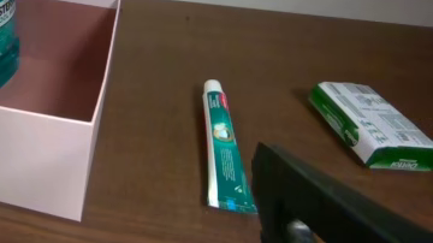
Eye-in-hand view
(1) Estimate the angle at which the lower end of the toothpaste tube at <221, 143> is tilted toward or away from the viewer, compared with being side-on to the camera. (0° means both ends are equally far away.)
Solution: 41 degrees toward the viewer.
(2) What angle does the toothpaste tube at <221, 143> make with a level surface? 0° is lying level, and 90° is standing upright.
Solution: 6 degrees.
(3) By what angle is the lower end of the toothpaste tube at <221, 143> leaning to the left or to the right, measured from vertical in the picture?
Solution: 9 degrees to the right.
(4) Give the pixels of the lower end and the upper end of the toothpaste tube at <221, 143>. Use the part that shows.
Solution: <232, 213> and <211, 80>
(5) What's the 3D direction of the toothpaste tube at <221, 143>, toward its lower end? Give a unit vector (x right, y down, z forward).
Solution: (0.07, 0.73, -0.68)
